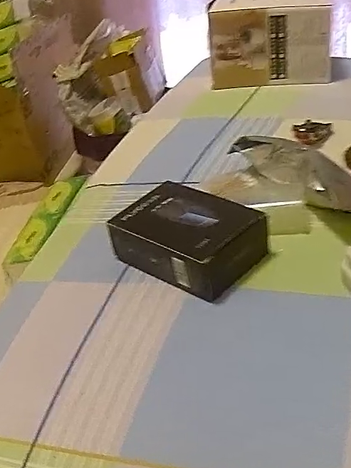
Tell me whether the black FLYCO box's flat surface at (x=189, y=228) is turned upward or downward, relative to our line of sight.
Up
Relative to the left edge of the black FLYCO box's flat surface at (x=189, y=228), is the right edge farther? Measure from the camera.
No
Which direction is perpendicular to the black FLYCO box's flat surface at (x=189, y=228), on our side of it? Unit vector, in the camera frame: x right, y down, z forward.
(-0.21, -0.80, -0.56)
